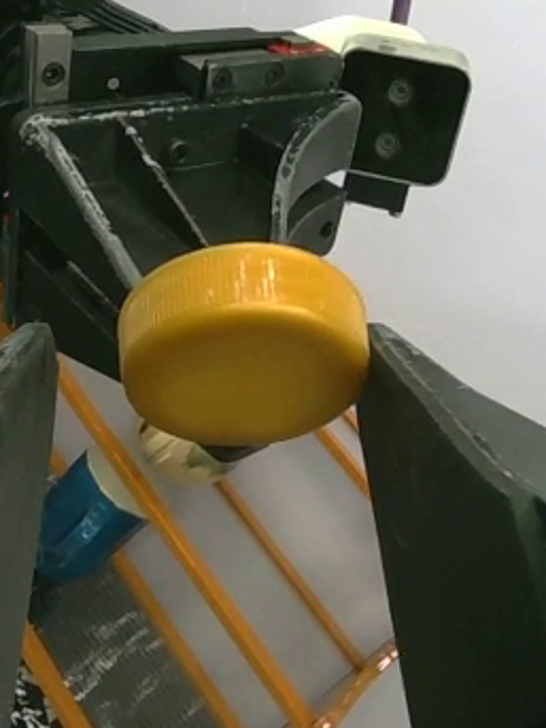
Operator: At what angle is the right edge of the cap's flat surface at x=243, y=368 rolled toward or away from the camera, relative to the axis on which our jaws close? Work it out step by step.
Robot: Normal (right, down, forward): (0.04, 0.71, -0.71)
Line between the fingertips: (1.00, -0.01, 0.07)
Result: toward by 1 deg
